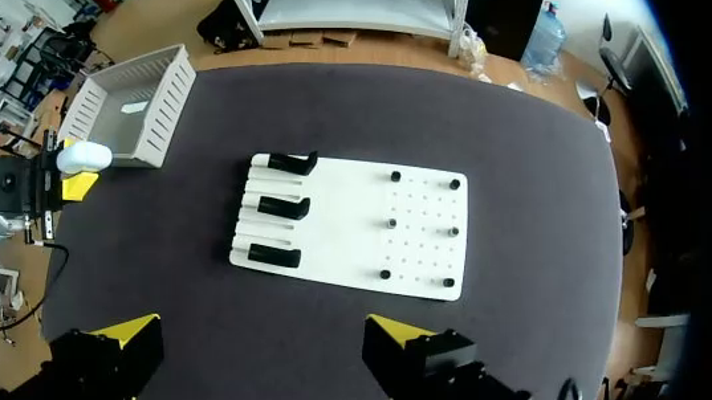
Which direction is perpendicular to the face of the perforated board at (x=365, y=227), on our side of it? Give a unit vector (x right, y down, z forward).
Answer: (-0.02, -0.31, -0.95)
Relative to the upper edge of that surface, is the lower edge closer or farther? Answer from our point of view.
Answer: Closer
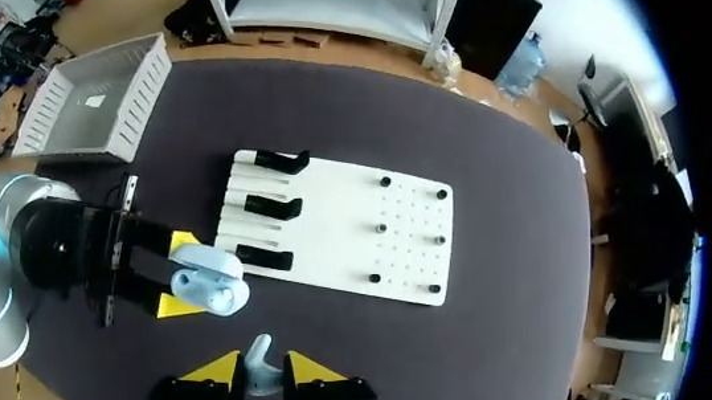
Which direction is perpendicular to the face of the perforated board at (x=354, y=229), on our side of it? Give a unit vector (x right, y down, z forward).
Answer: (0.15, -0.30, -0.94)
